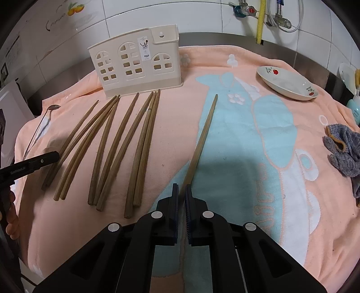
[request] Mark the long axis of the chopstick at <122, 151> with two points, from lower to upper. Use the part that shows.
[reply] <99, 210> and <152, 94>
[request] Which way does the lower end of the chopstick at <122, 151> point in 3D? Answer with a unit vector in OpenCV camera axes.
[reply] (-0.14, 0.76, -0.63)
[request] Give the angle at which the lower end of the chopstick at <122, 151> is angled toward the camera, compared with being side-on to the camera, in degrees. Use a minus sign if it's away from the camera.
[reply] 38
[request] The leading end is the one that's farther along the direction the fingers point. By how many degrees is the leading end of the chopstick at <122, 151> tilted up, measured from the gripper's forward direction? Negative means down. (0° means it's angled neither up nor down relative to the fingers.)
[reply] 38
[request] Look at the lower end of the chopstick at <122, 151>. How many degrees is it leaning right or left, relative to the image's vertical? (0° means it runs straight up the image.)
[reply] 25° left.
